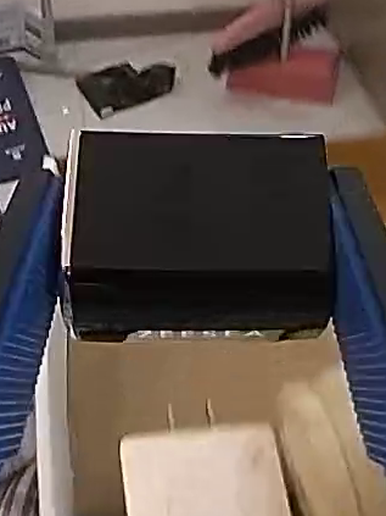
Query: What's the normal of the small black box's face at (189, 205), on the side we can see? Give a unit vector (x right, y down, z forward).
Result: [0.07, -0.39, -0.92]
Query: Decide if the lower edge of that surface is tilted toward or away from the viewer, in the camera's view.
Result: toward the viewer
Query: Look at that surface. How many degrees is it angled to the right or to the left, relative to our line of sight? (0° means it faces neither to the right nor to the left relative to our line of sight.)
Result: to the right by 4 deg
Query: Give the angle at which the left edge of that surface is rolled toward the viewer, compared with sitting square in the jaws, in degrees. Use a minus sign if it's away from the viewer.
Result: 3
